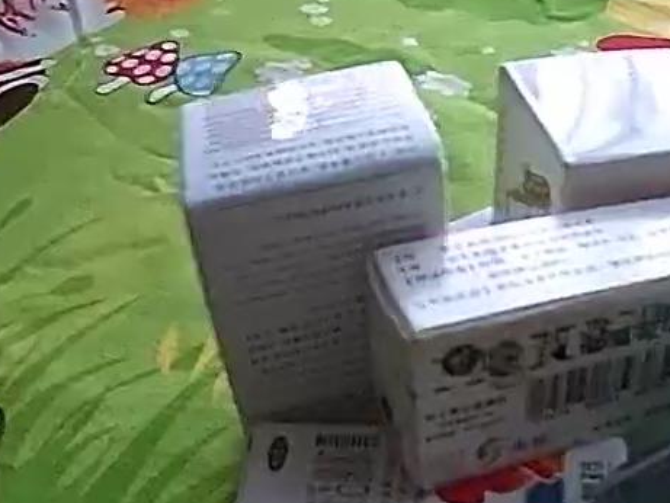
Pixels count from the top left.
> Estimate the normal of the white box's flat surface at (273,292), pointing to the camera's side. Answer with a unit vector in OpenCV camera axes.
(0.13, 0.57, -0.81)
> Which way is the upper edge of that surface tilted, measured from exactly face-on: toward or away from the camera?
toward
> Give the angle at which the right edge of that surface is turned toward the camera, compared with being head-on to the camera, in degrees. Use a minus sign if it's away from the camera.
-6
